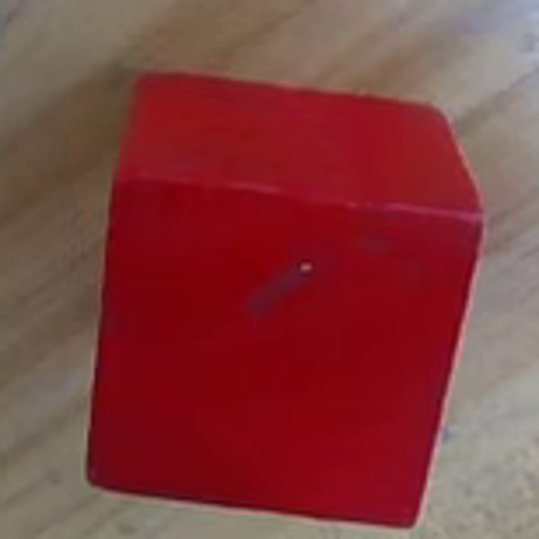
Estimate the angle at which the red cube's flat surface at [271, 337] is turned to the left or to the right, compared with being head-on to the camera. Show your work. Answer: Normal (right, down, forward): (0.02, 0.40, -0.92)
Result: right by 1°
